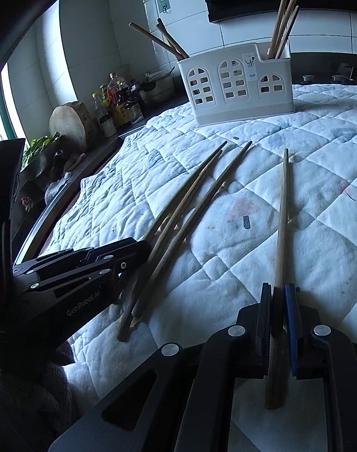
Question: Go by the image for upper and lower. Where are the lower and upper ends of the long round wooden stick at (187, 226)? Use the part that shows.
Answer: (133, 317) and (252, 142)

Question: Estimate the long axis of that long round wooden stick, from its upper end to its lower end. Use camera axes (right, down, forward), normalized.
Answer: (-0.53, 0.73, -0.42)

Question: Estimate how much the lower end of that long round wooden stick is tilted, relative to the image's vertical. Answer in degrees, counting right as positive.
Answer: -34

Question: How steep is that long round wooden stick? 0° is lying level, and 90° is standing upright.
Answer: 0 degrees

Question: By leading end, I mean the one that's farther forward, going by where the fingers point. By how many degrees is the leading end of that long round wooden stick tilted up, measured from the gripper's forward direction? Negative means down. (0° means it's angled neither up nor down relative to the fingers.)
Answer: 38

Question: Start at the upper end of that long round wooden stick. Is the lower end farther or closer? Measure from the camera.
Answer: closer

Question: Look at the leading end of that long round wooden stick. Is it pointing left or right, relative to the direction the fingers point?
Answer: right

